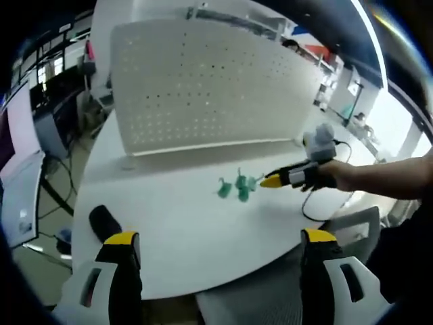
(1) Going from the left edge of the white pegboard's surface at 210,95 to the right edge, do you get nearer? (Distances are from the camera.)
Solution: no
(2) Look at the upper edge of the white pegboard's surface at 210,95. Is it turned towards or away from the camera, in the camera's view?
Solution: towards
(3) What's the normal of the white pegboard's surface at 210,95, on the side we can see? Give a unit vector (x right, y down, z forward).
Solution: (0.34, 0.69, -0.64)
